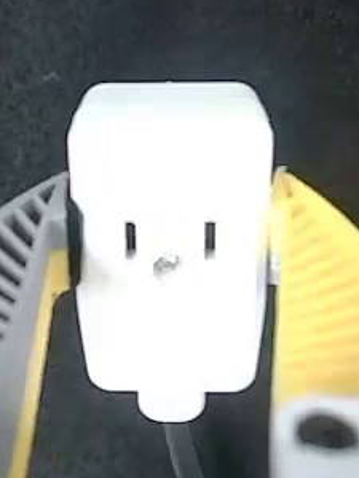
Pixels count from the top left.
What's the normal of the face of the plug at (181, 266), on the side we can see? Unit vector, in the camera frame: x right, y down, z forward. (-0.03, 0.45, -0.89)
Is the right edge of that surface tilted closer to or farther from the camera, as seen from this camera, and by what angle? 2 degrees closer
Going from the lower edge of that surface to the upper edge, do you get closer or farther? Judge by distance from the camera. closer
